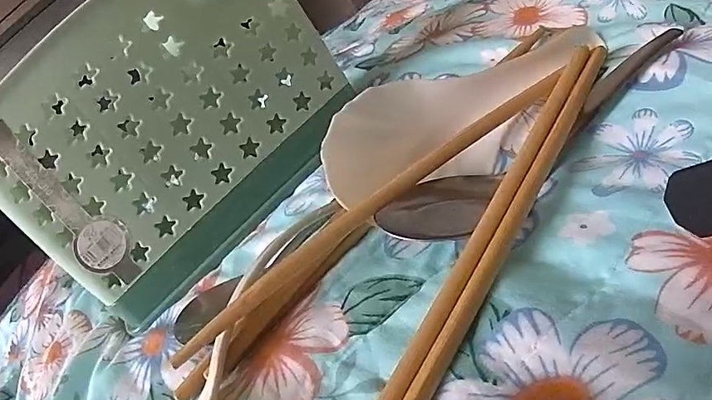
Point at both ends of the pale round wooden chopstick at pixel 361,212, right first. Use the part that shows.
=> 561,75 and 172,364
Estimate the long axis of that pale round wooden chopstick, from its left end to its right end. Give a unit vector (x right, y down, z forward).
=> x=0.79, y=-0.59, z=0.14
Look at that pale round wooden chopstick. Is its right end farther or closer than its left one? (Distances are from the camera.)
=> Farther.
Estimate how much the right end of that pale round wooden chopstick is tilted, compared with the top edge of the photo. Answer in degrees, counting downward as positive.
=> -37
